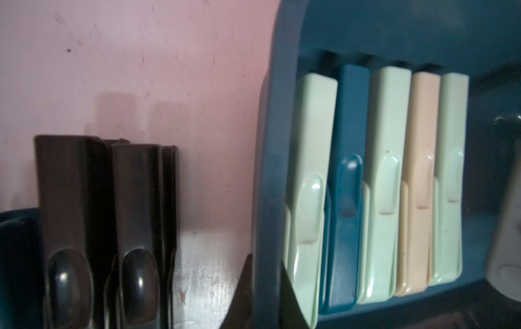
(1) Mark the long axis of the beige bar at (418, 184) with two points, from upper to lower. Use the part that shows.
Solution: (424, 71) and (411, 301)
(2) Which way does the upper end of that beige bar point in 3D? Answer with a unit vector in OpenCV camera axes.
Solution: (0.02, -1.00, -0.06)
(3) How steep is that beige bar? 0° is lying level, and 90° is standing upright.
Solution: 1 degree
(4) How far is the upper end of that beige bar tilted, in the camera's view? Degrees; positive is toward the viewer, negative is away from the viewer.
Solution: 7
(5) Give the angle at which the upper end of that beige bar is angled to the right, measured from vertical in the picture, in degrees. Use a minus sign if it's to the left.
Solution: 3
